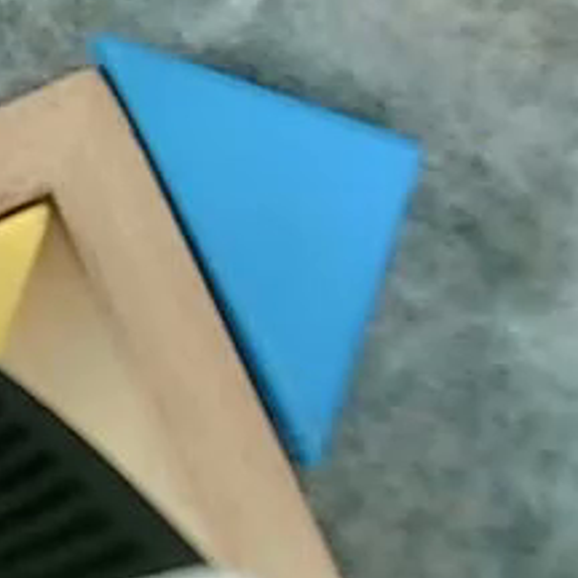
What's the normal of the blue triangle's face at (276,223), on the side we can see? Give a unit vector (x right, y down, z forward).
[0.13, 0.19, -0.97]
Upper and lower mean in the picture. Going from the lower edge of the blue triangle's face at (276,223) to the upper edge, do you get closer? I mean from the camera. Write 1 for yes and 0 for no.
1
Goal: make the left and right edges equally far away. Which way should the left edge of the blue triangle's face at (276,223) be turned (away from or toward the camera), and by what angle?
turn it 7° away from the camera
